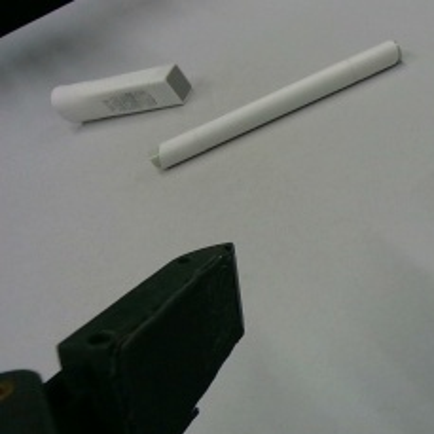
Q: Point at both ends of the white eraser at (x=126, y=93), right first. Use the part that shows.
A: (x=188, y=81) and (x=54, y=107)
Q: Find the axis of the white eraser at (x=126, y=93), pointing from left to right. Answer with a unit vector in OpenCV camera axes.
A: x=0.82, y=-0.11, z=-0.56
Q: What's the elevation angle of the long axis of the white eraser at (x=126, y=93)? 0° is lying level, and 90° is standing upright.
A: 2°
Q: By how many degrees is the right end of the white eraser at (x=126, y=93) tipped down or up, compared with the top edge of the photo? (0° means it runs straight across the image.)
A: Up by 11°
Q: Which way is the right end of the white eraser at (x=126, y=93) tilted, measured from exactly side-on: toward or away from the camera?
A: Toward
